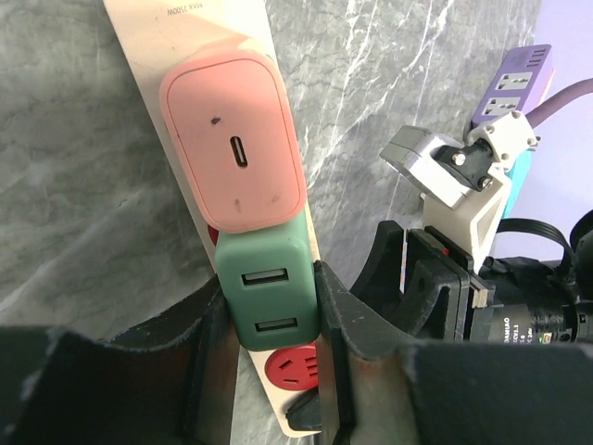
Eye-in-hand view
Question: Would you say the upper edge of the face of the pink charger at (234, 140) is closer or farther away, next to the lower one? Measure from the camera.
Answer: Closer.

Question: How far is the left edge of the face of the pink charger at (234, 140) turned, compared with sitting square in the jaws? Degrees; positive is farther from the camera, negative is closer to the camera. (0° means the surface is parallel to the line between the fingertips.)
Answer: -4

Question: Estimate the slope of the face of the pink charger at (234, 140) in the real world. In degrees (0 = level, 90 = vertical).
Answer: 44 degrees.

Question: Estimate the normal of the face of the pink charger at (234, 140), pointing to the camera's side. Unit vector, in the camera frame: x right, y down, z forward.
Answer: [0.07, 0.39, -0.92]

